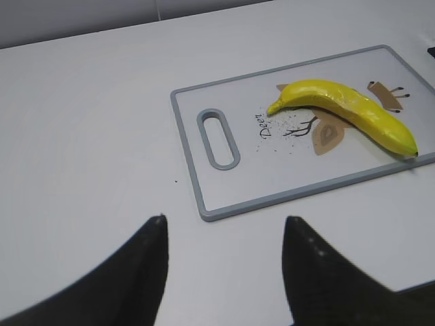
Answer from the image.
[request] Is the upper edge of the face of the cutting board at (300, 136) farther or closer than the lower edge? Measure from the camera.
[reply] Farther.
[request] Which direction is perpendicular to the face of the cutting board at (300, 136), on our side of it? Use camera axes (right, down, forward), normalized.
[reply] [-0.06, -0.60, -0.80]
